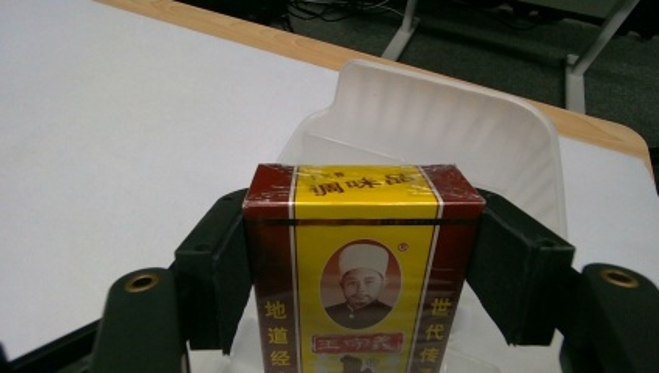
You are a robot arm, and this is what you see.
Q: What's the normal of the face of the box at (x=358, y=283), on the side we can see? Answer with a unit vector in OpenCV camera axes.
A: (0.02, 0.40, -0.91)
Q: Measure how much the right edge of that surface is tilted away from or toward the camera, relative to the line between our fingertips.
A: Away from the camera by 1°
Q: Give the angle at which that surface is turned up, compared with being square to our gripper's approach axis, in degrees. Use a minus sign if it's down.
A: -6
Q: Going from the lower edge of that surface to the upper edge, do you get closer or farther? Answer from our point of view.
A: Closer
